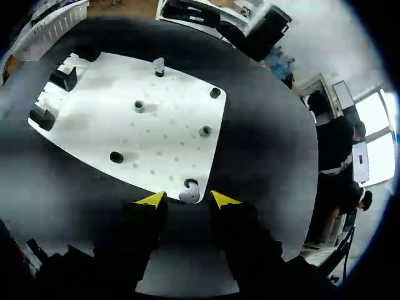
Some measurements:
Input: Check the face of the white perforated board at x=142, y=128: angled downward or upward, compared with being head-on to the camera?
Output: upward
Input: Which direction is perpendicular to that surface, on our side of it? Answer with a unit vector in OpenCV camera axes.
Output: x=0.35, y=-0.19, z=-0.92
